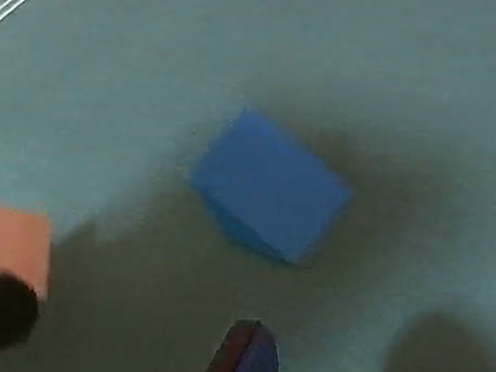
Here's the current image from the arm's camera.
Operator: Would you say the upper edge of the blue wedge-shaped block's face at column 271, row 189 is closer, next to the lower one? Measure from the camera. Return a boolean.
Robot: False
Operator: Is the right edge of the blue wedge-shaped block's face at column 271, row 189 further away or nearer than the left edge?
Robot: Further away
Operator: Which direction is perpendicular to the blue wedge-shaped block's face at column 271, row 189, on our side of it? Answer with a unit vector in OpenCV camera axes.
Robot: (0.31, -0.27, -0.91)
